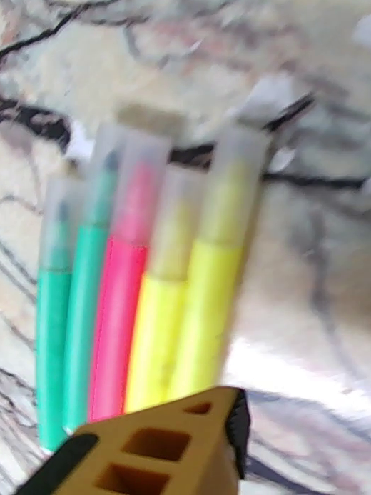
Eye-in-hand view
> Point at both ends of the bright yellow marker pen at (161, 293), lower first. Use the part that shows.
(144, 416) and (187, 168)
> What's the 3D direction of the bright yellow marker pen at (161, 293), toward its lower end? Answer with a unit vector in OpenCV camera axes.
[-0.21, 0.94, 0.25]
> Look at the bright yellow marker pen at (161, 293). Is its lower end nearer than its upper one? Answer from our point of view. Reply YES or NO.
NO
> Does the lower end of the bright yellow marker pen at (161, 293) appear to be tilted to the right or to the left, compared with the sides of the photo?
Left.
